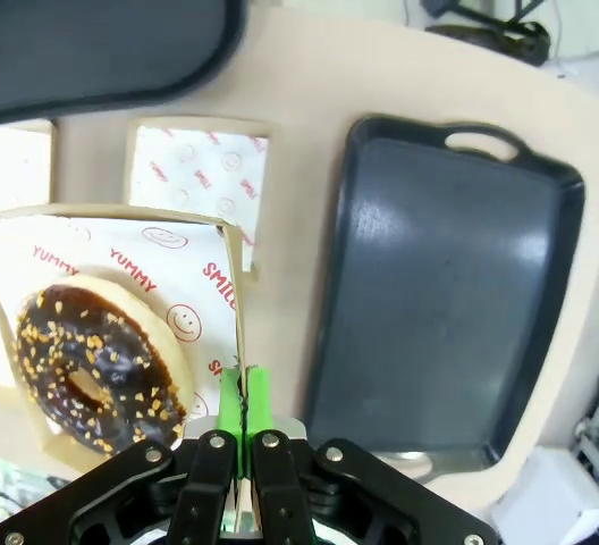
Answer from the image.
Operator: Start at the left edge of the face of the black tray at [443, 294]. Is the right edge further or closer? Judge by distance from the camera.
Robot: Further.
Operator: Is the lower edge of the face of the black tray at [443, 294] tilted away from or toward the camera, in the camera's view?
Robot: Away.
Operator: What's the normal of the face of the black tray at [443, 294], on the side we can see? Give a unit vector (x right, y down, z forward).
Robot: [0.09, 0.27, -0.96]
